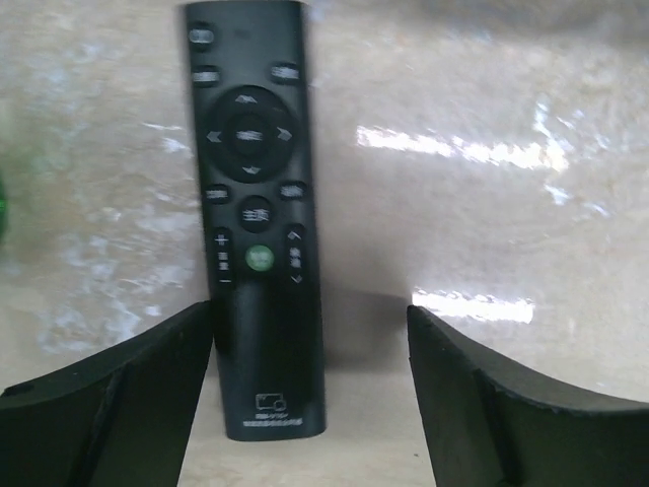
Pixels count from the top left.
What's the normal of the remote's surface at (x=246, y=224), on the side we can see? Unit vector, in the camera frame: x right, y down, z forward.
[0.03, 0.18, -0.98]
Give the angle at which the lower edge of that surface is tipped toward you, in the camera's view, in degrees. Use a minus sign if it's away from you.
-8
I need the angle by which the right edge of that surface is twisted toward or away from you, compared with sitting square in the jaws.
away from me by 2°
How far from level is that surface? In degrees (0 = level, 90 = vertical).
2°
